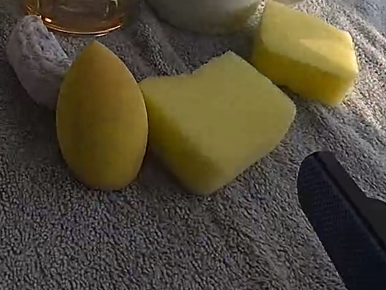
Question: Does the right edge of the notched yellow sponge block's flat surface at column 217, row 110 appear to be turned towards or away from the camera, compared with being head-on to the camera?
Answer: Away

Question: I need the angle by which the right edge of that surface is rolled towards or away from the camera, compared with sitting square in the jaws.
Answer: Away by 10 degrees

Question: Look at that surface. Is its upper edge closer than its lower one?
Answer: No

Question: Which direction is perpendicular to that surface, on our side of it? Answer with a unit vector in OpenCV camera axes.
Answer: x=0.30, y=-0.57, z=-0.77

